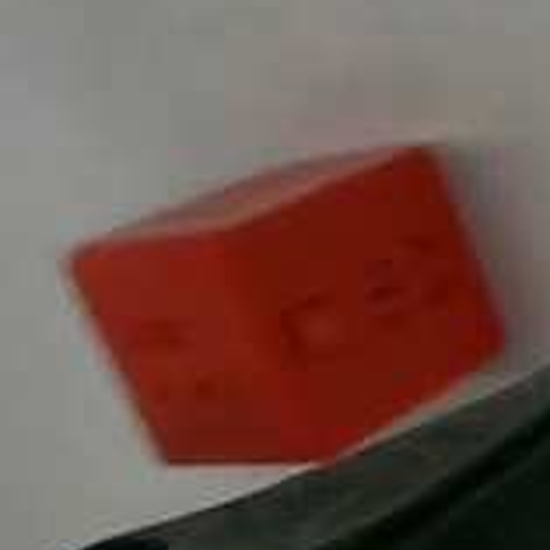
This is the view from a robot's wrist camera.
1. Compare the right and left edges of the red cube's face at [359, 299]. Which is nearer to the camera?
Left
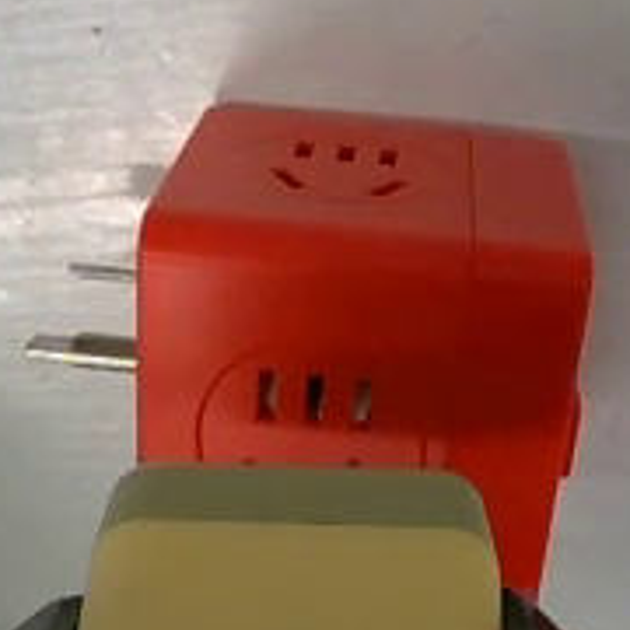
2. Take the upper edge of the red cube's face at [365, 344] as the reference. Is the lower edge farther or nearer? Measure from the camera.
Farther
